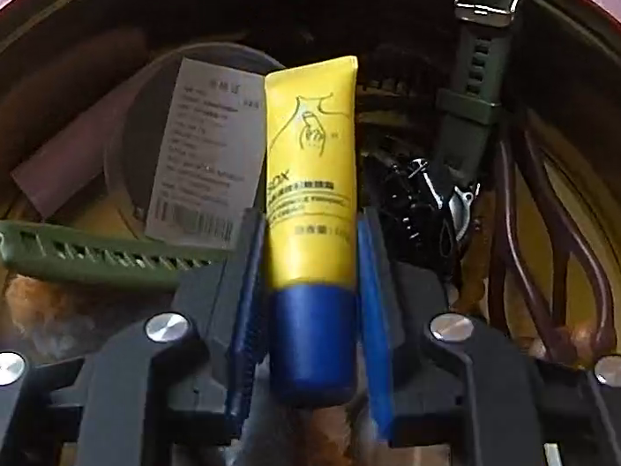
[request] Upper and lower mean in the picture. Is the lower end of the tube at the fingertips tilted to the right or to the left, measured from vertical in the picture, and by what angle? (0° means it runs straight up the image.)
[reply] to the right by 1 deg
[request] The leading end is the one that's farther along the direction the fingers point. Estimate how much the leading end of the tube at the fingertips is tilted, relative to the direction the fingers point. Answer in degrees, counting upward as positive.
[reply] 36
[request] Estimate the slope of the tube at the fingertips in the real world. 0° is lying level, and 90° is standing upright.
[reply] 7 deg
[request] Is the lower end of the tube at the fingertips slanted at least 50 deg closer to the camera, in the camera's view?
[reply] no
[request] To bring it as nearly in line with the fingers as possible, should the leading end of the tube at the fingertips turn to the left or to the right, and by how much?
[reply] turn it to the right by 1 deg
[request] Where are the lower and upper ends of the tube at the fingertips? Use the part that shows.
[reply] [313, 408] and [308, 55]
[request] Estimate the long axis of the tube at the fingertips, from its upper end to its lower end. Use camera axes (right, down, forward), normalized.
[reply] (0.01, 0.92, -0.40)
